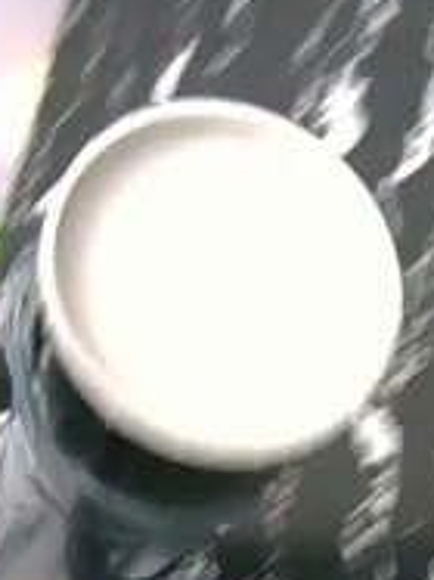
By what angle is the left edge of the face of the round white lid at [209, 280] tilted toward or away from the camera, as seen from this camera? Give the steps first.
Normal (right, down, forward): [0.11, -0.26, -0.96]
Result: toward the camera by 6°
